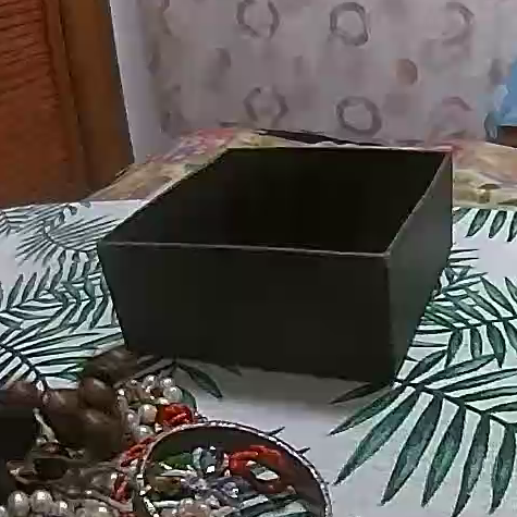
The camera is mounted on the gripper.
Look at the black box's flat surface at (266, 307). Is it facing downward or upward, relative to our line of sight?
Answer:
down
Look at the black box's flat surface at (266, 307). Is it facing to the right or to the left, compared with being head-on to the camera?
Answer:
left
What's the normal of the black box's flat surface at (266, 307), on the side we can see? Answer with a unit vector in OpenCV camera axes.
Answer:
(-0.41, 0.46, -0.79)
